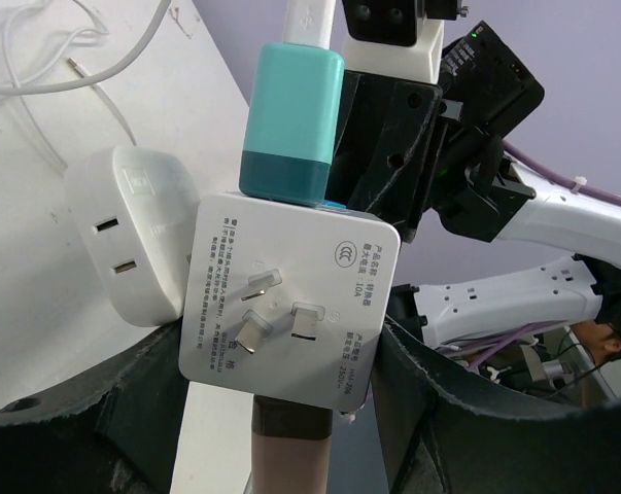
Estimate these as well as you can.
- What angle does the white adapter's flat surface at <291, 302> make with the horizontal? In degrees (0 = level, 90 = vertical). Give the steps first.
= Normal (right, down, forward): x=-0.03, y=0.09, z=-1.00
Up: x=0.87, y=-0.35, z=-0.35
Result: 74 degrees
